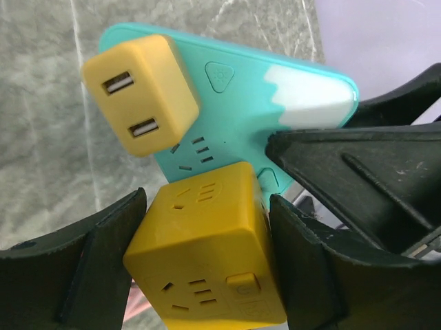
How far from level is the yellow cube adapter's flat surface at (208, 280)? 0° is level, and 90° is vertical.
50 degrees
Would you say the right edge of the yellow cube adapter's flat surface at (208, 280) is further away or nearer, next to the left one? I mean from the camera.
nearer
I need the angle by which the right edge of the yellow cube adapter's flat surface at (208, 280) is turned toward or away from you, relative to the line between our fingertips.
4 degrees toward
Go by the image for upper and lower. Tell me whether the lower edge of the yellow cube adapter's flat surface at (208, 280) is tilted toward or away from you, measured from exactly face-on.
away
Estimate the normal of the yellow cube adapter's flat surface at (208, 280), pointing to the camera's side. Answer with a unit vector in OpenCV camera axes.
[-0.08, 0.41, -0.91]
